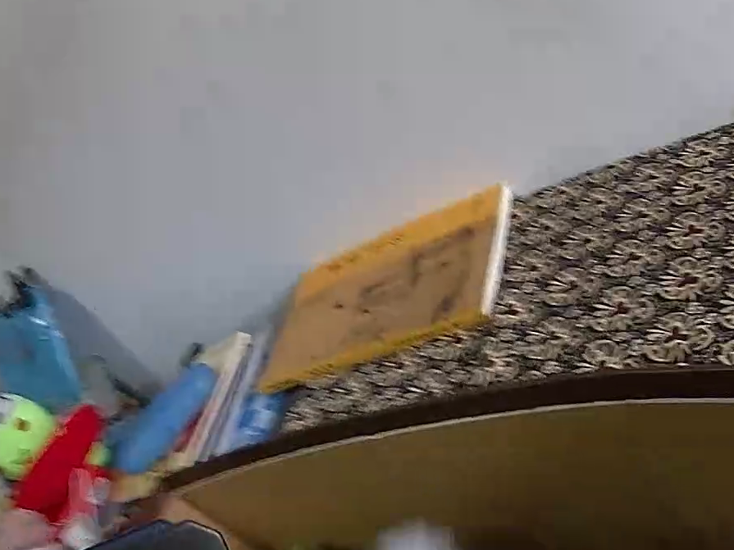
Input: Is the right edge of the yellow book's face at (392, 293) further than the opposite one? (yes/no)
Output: No
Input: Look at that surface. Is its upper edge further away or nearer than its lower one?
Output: Further away
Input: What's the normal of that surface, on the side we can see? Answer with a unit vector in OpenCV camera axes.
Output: (-0.60, -0.68, -0.42)
